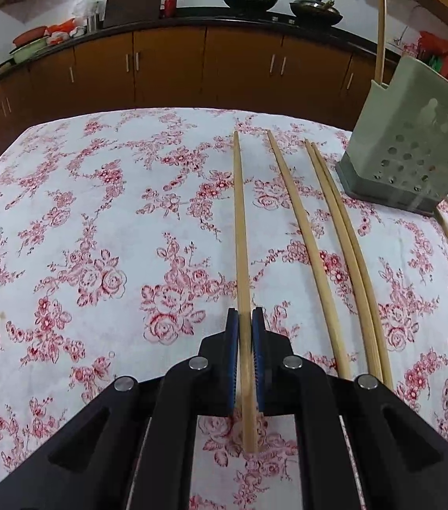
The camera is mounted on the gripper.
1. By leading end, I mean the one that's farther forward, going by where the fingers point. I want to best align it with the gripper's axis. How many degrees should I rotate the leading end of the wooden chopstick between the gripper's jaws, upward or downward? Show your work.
Ends: upper column 236, row 130; lower column 251, row 453
Axis, lower to upper (right, down, forward): [0.00, -0.83, 0.56]
Fingers: [0.07, -0.26, 0.96]
Result: turn it 41 degrees down
